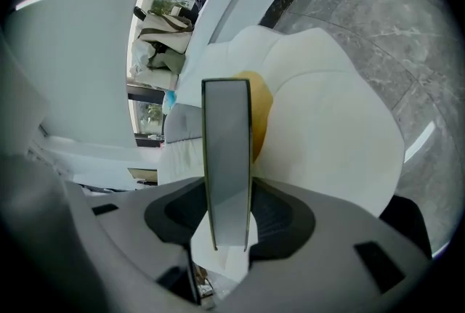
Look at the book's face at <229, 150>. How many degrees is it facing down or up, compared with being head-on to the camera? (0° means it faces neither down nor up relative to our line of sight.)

down by 12 degrees

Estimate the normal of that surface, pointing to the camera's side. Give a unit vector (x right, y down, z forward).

[0.04, 0.27, -0.96]

